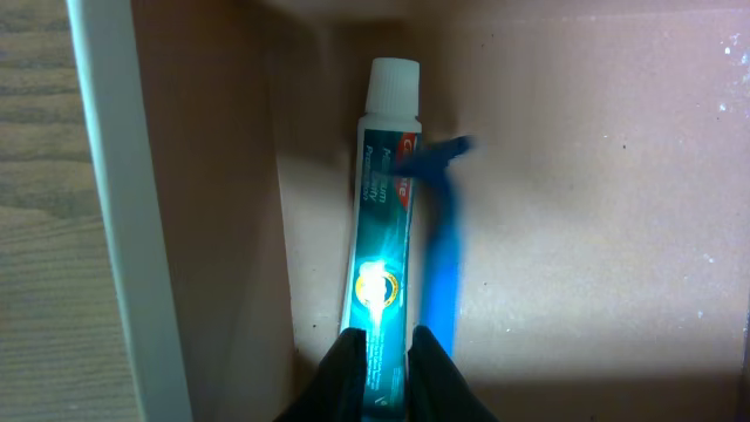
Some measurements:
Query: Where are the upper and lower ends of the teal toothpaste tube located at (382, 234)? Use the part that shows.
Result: (387, 58) and (377, 418)
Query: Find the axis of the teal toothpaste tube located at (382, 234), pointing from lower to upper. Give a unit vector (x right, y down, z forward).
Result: [0.02, -0.99, -0.16]
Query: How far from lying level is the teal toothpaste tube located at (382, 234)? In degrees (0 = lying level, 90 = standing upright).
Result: 1 deg
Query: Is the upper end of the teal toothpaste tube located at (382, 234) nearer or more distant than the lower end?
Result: nearer
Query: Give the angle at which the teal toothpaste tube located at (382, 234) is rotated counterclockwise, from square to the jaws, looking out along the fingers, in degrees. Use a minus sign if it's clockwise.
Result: -1
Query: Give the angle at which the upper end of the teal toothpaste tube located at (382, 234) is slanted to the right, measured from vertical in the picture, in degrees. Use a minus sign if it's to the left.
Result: 2
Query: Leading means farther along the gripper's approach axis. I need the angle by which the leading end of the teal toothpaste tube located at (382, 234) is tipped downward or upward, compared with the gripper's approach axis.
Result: 73 deg up
